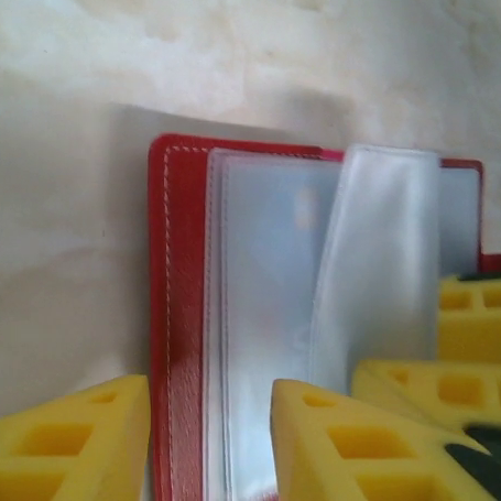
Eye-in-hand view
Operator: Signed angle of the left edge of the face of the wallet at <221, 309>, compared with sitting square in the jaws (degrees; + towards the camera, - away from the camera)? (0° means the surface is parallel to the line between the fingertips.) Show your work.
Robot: Normal (right, down, forward): (0.55, 0.08, -0.83)
Line between the fingertips: (1.00, 0.00, 0.09)
Result: 28
